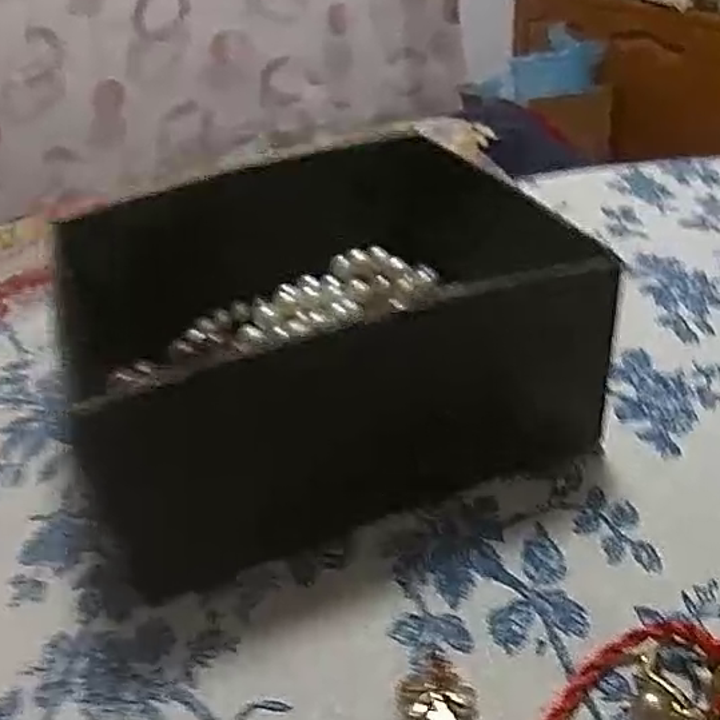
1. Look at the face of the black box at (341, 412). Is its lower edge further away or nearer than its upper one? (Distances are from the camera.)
Further away.
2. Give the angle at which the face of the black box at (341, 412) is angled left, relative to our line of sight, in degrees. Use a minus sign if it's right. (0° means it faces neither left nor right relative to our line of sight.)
-23
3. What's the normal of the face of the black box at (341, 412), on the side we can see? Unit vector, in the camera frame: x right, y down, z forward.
(0.35, 0.47, -0.81)
